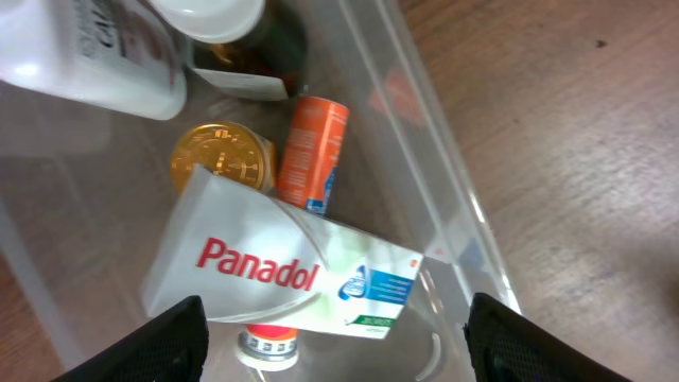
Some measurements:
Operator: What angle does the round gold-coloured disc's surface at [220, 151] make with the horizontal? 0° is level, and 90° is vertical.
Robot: 5 deg
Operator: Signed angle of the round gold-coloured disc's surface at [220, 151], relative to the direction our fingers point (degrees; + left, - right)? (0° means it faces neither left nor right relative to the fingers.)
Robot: -7
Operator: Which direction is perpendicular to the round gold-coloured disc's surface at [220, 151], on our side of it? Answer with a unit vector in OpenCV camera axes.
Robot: [0.11, 0.01, -0.99]
